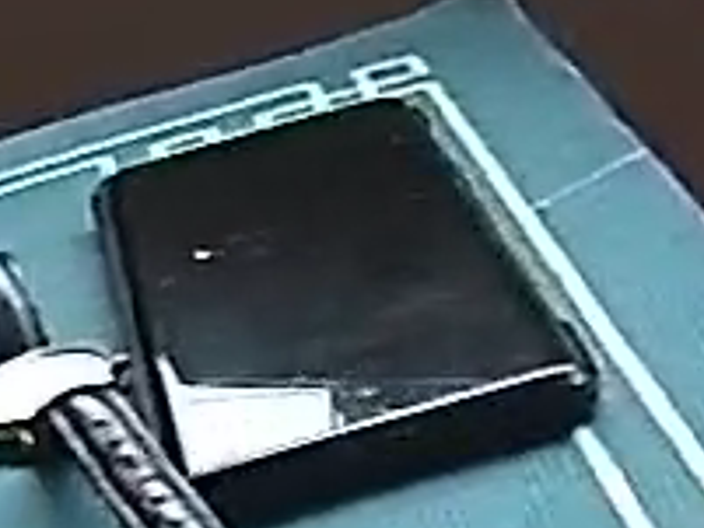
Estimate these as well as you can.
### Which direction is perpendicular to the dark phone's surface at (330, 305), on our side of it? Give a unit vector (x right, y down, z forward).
x=-0.20, y=-0.90, z=-0.40

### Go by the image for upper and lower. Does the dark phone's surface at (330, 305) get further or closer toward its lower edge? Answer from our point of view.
Closer.

